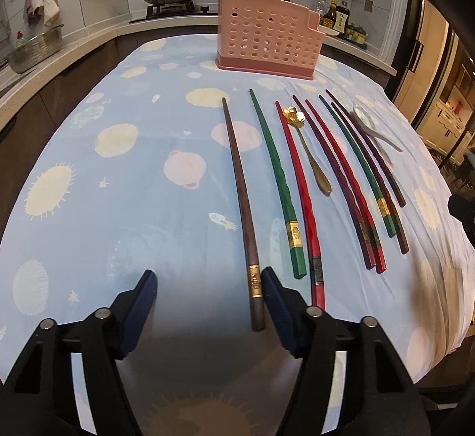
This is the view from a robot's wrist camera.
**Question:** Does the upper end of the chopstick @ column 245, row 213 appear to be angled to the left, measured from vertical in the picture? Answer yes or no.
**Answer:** Yes.

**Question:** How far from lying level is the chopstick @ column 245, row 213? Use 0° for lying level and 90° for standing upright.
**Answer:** 1 deg.

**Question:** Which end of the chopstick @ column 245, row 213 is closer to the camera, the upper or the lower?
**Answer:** The lower end.

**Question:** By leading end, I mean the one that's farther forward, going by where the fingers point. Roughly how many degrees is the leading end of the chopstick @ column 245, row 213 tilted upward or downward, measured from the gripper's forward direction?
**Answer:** Upward by 45 deg.

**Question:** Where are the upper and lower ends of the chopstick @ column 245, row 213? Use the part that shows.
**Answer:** column 223, row 97 and column 259, row 330

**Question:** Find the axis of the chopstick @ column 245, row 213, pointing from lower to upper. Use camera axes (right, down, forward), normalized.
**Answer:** (-0.11, -0.87, 0.48)

